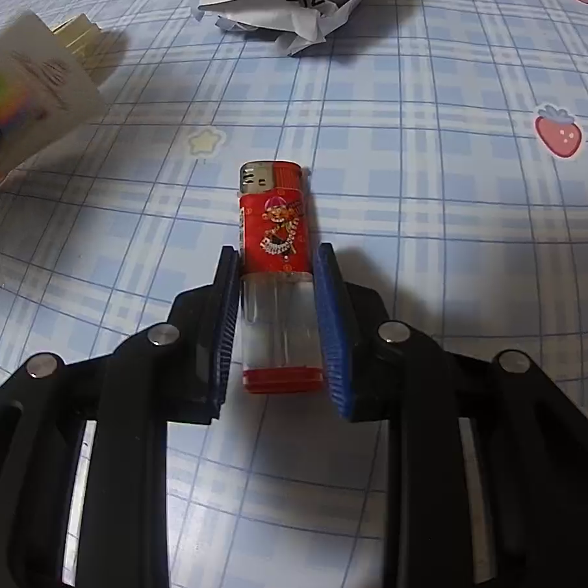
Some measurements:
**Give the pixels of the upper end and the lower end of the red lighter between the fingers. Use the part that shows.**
(270, 160) and (282, 393)

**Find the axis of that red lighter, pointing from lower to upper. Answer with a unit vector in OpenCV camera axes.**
[-0.07, -0.95, 0.31]

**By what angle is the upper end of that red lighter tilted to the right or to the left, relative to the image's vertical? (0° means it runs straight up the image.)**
3° left.

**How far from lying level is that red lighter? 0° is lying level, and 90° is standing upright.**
2°.

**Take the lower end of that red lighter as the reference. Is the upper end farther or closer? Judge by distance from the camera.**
Farther.

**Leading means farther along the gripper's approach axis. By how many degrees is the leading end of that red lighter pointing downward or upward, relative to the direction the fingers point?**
38° up.

